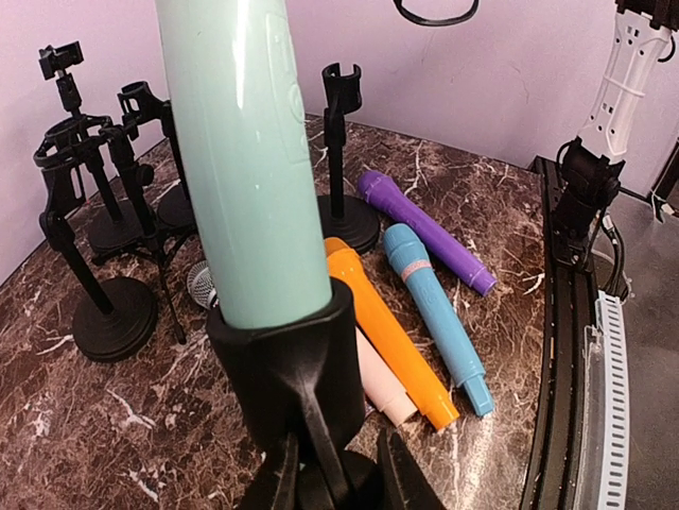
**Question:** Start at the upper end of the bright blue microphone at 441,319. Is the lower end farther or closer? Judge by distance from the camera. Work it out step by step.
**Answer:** Ends: lower 487,413; upper 392,226
Axis, upper to lower (right, down, forward): x=0.31, y=0.75, z=-0.58
Result: Closer

